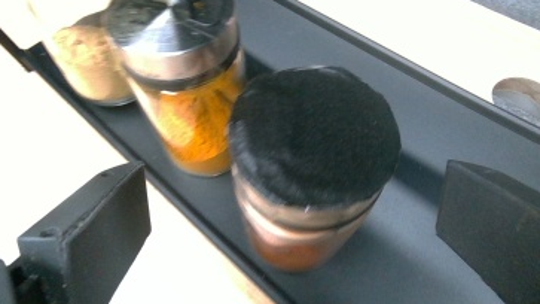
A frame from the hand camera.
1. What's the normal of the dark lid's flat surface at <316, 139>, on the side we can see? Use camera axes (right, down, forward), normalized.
(0.03, -0.49, -0.87)
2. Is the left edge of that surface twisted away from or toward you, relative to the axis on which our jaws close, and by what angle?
0 degrees
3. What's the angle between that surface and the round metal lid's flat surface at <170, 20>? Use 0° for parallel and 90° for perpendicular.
6 degrees
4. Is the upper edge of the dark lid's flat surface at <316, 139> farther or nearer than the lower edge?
farther
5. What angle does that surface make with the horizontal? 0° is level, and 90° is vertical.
2 degrees
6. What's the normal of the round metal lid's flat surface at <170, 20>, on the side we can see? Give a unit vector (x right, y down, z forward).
(0.02, -0.39, -0.92)
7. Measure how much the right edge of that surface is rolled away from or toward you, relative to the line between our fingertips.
1 degree toward
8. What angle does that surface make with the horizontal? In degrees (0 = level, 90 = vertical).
7 degrees
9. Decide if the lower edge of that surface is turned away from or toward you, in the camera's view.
toward
